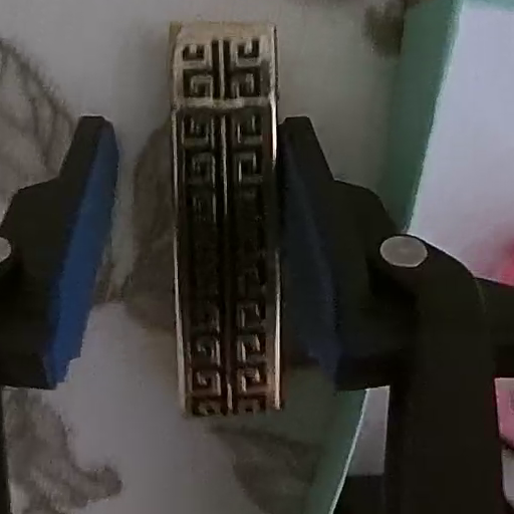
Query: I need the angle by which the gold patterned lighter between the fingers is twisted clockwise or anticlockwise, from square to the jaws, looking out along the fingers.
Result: Anticlockwise by 4 deg.
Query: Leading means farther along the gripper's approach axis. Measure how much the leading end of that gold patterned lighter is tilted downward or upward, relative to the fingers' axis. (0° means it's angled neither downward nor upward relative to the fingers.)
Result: Up by 62 deg.
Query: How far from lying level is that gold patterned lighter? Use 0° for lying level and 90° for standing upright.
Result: 1 deg.
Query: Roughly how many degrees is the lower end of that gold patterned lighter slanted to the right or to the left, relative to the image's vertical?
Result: Right by 3 deg.
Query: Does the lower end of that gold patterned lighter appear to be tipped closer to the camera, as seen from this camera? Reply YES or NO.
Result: NO
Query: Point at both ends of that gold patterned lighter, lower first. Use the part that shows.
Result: (x=238, y=413) and (x=217, y=21)
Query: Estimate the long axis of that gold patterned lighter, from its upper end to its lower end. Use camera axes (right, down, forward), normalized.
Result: [0.05, 0.97, 0.23]
